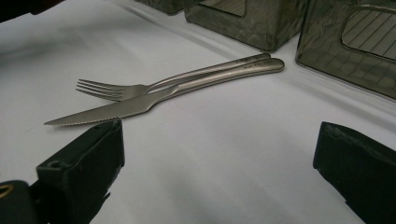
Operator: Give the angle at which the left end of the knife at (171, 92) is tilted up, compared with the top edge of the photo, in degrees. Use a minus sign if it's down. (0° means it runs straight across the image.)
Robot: -17
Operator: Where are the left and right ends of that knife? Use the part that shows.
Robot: (47, 131) and (283, 58)
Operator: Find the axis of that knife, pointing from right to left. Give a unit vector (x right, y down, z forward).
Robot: (-0.95, 0.30, -0.08)
